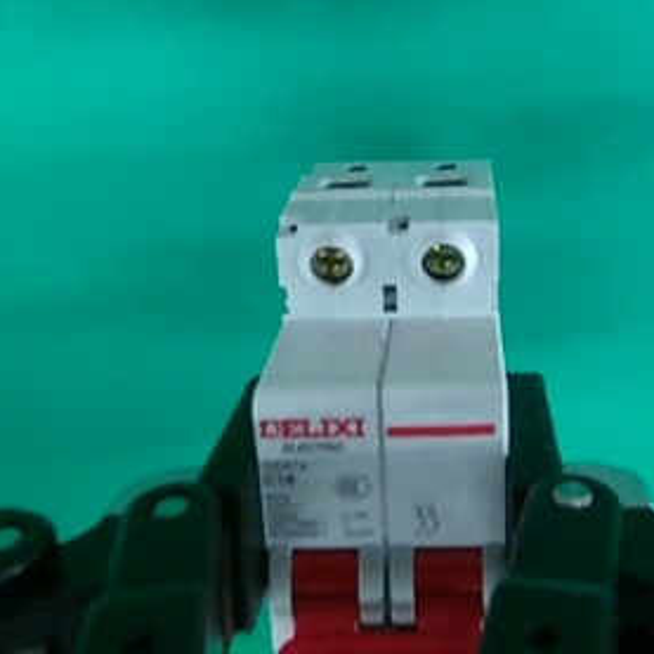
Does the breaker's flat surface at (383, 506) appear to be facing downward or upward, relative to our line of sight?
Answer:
downward
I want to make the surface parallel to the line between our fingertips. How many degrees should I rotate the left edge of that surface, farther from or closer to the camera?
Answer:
turn it closer to the camera by 3 degrees
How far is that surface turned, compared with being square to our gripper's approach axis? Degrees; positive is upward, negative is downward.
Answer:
3
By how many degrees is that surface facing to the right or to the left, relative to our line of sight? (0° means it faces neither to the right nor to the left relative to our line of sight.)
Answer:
to the left by 7 degrees
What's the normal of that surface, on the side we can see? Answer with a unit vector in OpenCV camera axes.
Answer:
x=-0.17, y=0.30, z=-0.94
